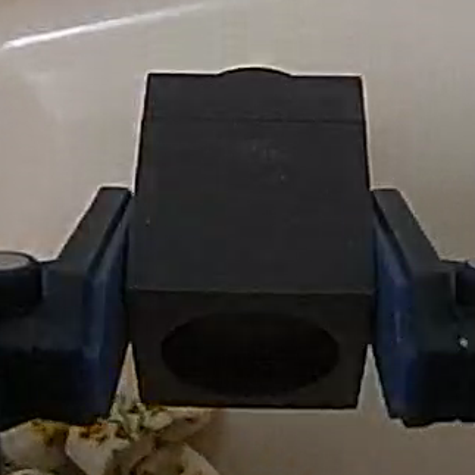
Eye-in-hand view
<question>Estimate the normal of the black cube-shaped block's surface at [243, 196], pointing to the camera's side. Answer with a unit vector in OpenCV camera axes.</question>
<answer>[-0.02, -0.64, -0.77]</answer>
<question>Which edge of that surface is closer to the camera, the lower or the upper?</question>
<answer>lower</answer>
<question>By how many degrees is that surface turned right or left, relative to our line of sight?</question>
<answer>left by 1°</answer>
